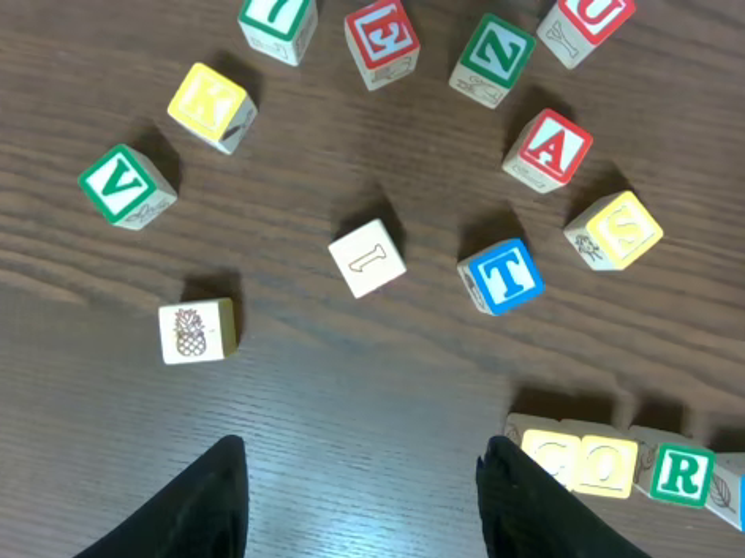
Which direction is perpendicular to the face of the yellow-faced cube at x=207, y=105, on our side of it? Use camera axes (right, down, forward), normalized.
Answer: (0.02, 0.01, -1.00)
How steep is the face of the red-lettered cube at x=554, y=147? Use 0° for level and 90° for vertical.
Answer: 2 degrees.
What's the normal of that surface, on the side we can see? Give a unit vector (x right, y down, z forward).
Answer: (0.01, 0.01, -1.00)
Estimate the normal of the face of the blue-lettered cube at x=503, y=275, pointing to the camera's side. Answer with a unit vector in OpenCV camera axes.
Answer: (0.02, 0.01, -1.00)
